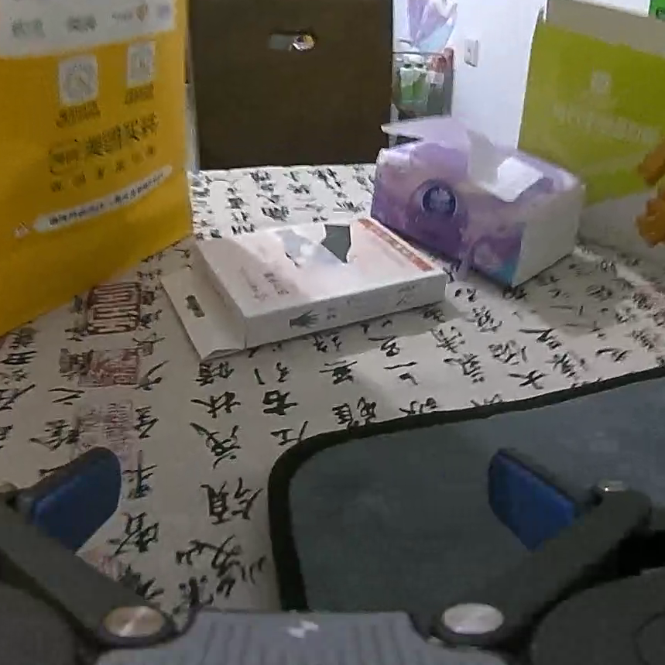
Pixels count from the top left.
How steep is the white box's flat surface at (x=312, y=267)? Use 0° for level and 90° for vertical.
1 degree
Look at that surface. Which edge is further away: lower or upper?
Upper
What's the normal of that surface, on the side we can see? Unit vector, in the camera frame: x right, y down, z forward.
[0.07, -0.81, -0.58]
